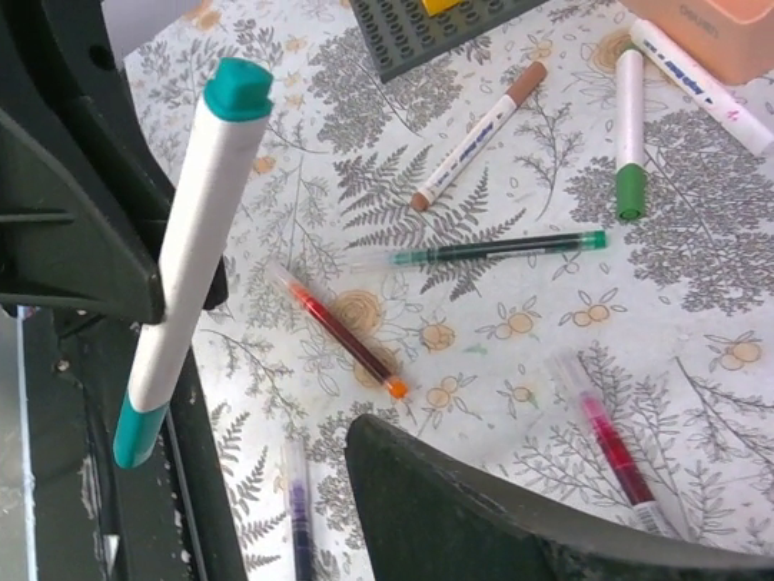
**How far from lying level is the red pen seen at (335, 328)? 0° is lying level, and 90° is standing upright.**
0°

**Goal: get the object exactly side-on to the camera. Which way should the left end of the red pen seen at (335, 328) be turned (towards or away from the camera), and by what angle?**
turn it towards the camera by 35°

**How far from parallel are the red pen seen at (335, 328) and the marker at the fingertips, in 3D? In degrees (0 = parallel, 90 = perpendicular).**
81°

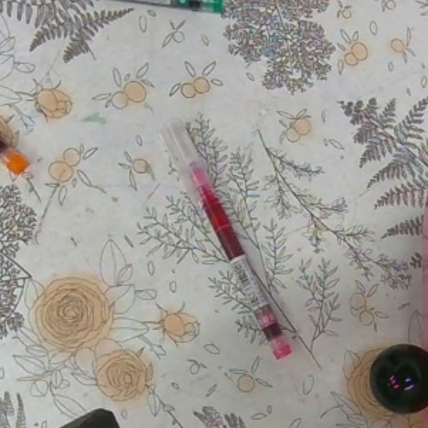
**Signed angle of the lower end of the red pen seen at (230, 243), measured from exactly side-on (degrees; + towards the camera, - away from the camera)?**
14

